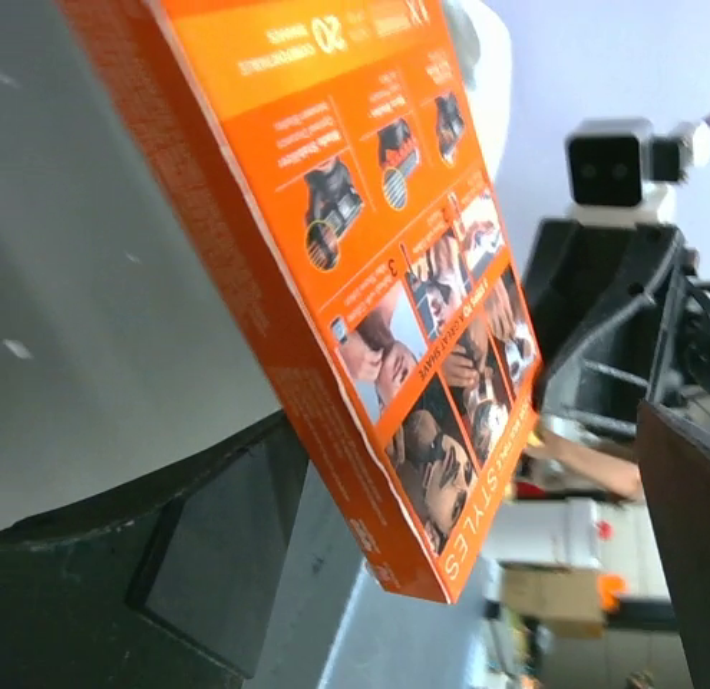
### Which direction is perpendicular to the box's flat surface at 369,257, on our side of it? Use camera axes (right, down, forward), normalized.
x=0.79, y=-0.04, z=-0.62

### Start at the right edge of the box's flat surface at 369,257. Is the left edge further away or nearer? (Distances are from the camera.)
nearer

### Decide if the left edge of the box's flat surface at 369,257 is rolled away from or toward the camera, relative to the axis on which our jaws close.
toward

